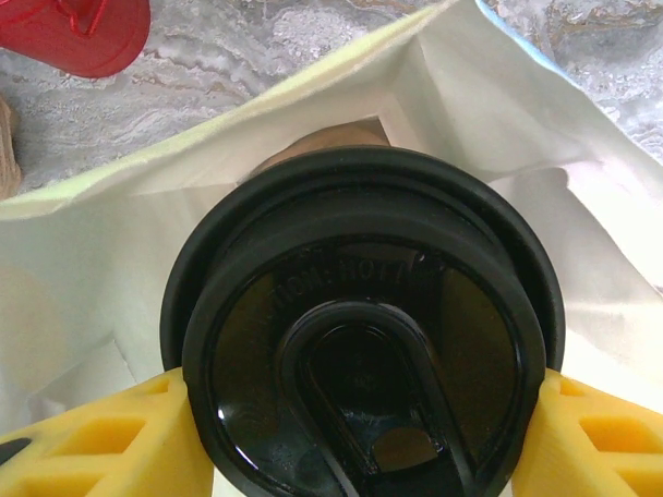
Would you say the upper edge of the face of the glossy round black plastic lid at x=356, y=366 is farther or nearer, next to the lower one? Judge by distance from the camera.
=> nearer
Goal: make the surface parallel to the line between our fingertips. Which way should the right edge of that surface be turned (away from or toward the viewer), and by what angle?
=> turn it 1° toward the viewer
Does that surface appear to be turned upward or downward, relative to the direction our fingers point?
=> upward
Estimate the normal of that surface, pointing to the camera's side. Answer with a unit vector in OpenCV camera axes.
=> (-0.05, 0.30, -0.95)
